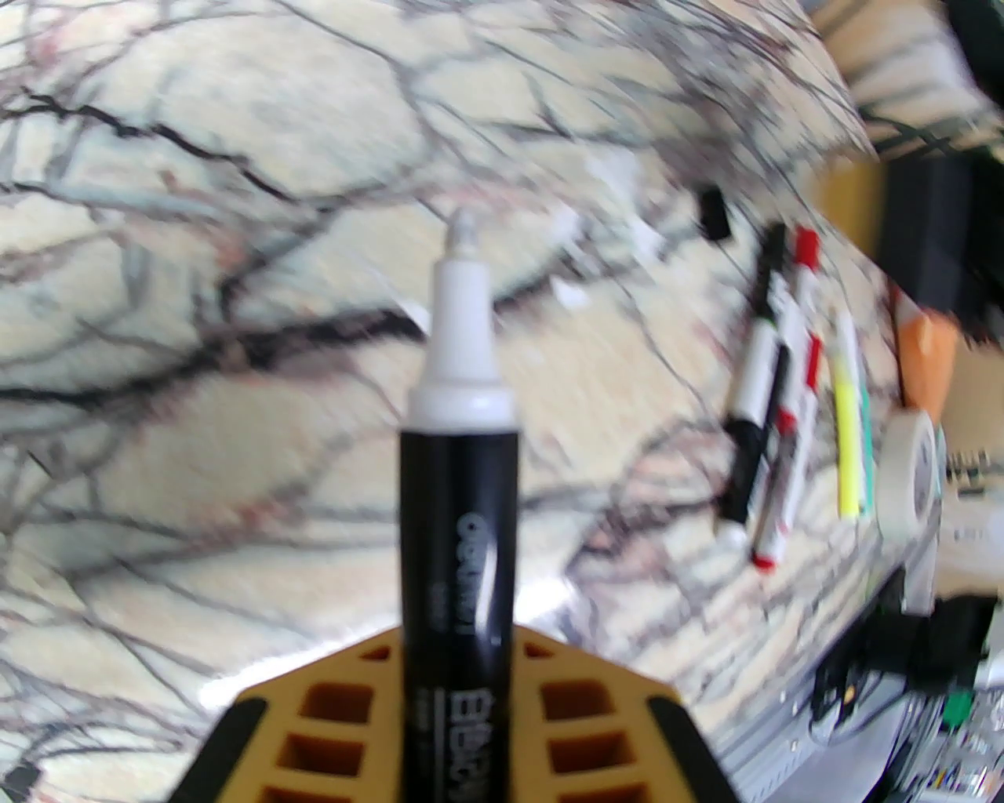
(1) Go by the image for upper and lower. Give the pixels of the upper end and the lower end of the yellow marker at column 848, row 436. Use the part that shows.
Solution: column 840, row 354 and column 849, row 519
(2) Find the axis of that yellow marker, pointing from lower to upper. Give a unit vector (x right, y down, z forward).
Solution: x=-0.14, y=-0.99, z=0.00
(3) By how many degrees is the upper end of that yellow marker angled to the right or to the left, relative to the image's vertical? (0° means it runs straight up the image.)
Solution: 3 deg left
